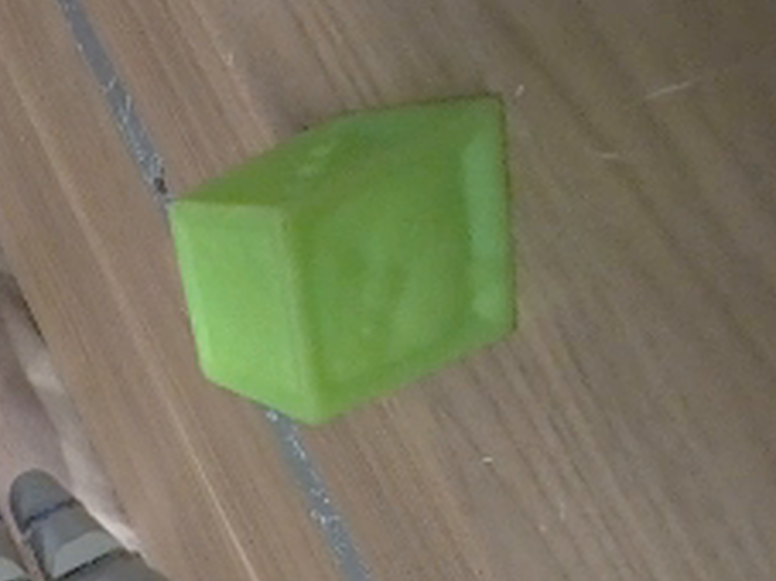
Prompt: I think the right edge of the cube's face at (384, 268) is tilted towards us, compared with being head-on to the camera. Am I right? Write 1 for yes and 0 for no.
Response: 0

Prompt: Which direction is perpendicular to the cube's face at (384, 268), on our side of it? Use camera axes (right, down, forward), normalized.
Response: x=0.64, y=0.12, z=-0.76

